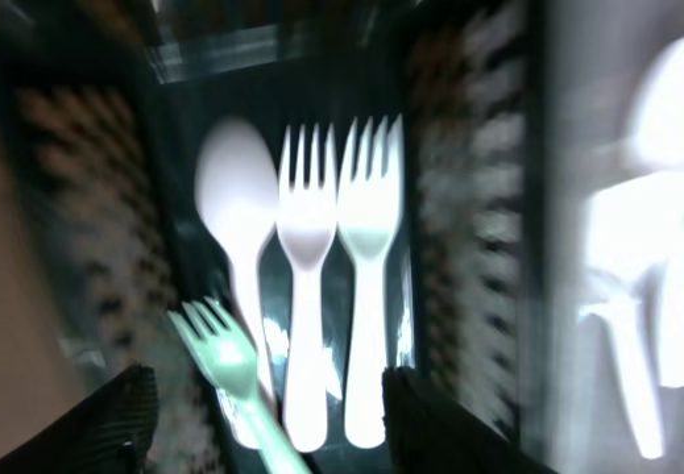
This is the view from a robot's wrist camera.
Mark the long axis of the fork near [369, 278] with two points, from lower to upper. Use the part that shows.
[362, 448] and [375, 116]
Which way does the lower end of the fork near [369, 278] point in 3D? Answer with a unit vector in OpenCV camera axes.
(-0.02, 0.96, 0.29)
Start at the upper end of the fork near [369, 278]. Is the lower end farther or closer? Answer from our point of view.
Farther.
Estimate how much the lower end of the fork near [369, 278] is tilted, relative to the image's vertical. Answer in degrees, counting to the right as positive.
-2
